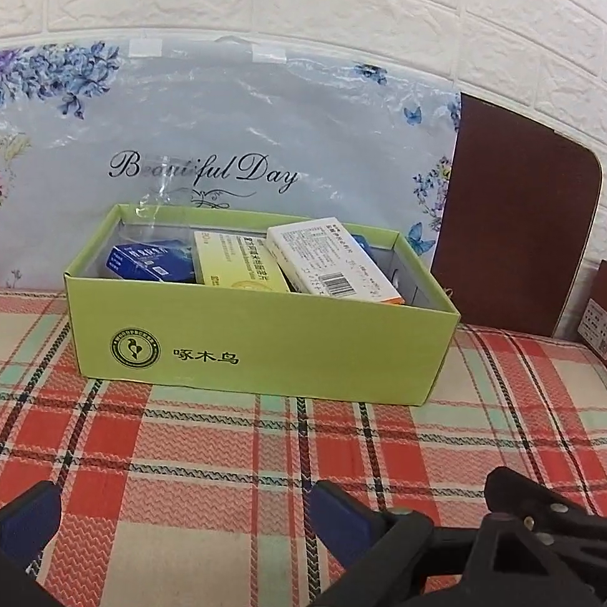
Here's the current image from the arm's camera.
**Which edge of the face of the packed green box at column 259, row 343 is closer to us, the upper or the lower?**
upper

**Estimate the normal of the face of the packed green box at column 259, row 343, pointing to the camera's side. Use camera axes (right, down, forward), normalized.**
[0.10, 0.51, -0.85]

